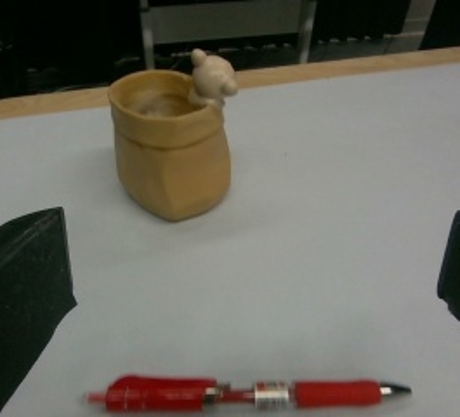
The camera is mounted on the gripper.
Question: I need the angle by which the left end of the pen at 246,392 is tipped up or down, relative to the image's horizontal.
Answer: up by 1°

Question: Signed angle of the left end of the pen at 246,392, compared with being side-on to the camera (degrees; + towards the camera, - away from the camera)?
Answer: 5

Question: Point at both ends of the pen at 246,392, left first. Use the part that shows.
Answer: 89,389 and 411,394

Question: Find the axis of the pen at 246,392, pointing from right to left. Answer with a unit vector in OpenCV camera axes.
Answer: (-1.00, -0.02, -0.04)

